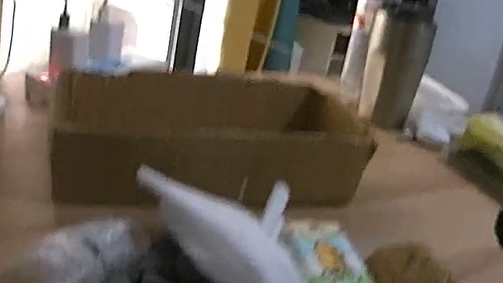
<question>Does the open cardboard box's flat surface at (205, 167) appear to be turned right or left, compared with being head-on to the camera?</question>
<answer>Right.</answer>
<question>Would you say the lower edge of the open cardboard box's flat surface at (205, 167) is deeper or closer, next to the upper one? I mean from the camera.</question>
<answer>Deeper.</answer>
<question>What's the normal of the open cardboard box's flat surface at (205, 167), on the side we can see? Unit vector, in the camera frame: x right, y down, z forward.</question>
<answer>x=0.28, y=0.59, z=-0.76</answer>
